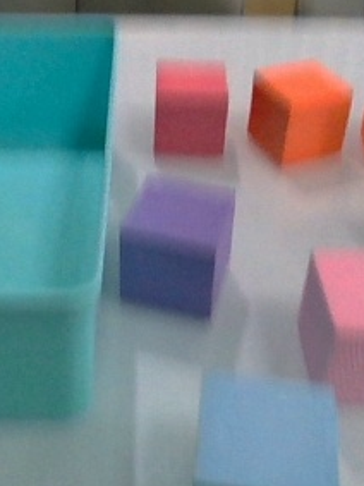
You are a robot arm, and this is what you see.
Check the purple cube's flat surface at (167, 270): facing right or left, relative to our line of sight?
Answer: Left.
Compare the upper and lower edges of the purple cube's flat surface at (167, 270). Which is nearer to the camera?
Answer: Upper.
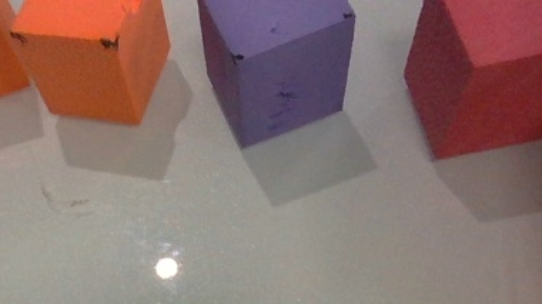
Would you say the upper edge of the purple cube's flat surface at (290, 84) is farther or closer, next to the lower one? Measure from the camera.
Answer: Closer.
